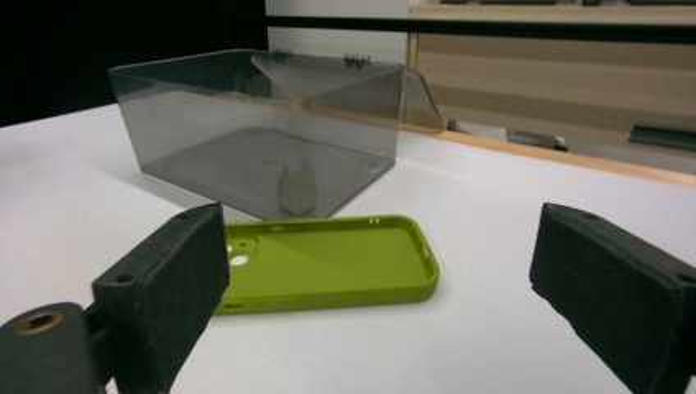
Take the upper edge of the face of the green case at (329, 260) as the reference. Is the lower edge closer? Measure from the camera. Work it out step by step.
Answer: Normal (right, down, forward): x=-0.02, y=-0.86, z=-0.51
Result: yes
